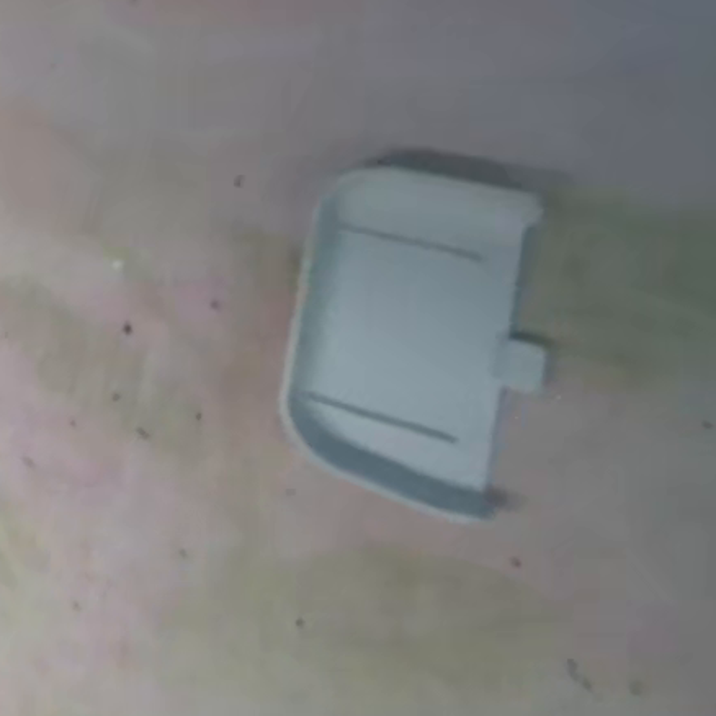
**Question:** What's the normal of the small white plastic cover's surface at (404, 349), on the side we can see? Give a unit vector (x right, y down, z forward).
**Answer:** (0.12, -0.09, -0.99)

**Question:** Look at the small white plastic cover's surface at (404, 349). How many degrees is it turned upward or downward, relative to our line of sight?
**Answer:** 6° up

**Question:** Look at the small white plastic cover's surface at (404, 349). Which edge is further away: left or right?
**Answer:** right

